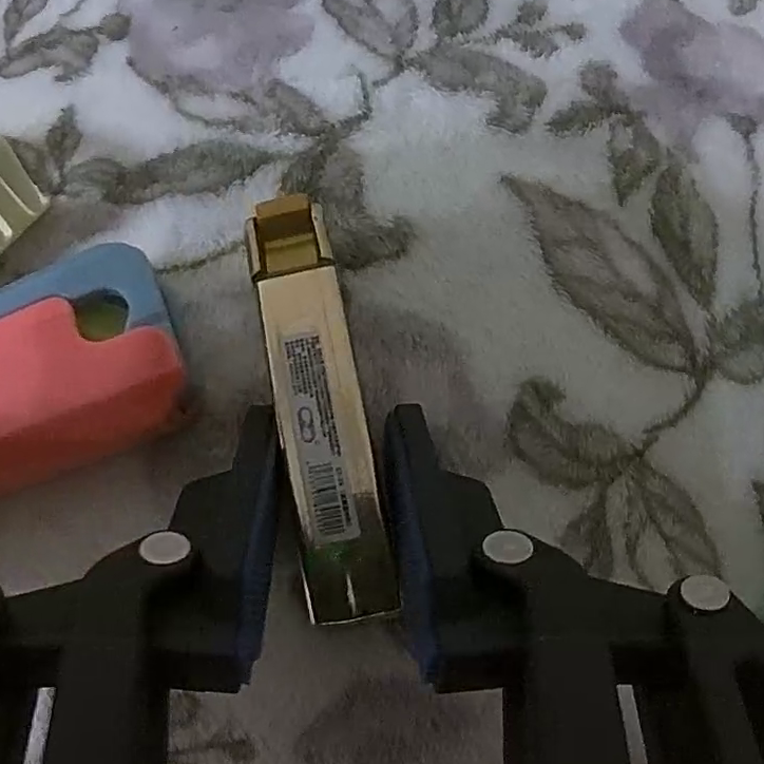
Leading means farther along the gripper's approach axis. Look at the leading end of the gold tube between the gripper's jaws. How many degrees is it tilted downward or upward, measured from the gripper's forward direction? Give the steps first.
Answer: Ends: upper (x=280, y=197); lower (x=360, y=620)
Axis, lower to upper (right, down, forward): x=-0.21, y=-0.95, z=0.22
Fingers: x=-0.08, y=-0.44, z=0.90
Result: 50 degrees upward.
